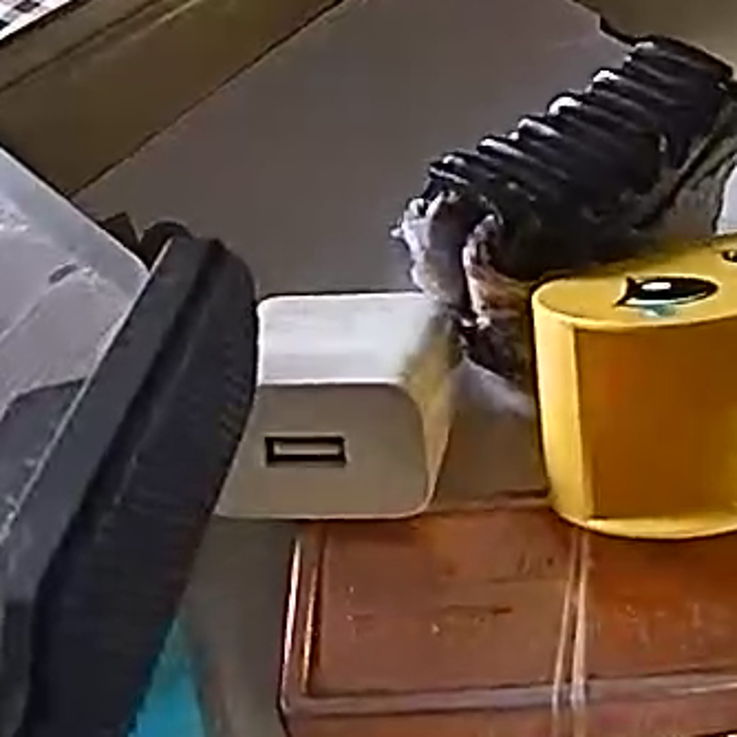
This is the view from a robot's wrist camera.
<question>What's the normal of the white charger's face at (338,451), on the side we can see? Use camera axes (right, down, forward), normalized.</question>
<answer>[-0.19, 0.36, -0.91]</answer>
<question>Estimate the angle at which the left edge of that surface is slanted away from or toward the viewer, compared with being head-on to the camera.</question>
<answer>Away by 13°.</answer>
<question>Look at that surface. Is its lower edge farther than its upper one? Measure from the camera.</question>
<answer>Yep.</answer>
